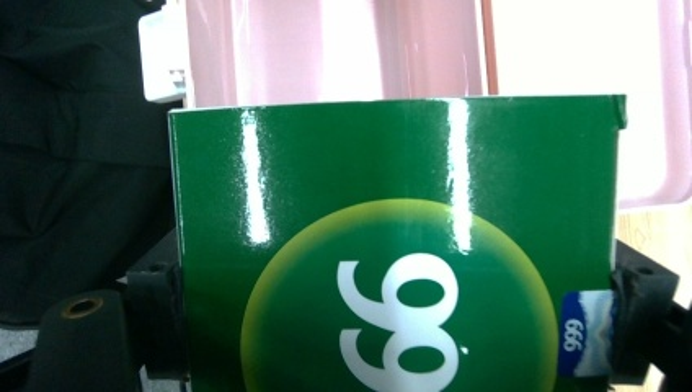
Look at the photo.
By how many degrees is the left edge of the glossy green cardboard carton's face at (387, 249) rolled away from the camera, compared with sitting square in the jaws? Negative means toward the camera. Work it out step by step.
Normal (right, down, forward): x=-0.01, y=0.11, z=-0.99
Line between the fingertips: x=1.00, y=0.01, z=0.01
Result: 1
